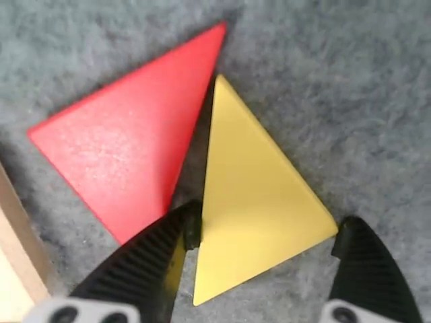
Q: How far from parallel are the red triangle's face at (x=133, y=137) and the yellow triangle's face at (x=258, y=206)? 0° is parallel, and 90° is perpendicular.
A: 2°.
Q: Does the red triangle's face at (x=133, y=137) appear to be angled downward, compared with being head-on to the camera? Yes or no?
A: Yes.
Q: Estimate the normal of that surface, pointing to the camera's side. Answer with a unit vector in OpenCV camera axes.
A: x=-0.05, y=0.46, z=-0.89
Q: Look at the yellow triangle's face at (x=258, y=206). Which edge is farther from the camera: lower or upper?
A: Lower.
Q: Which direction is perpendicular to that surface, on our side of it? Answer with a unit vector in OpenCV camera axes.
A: x=-0.09, y=0.46, z=-0.88
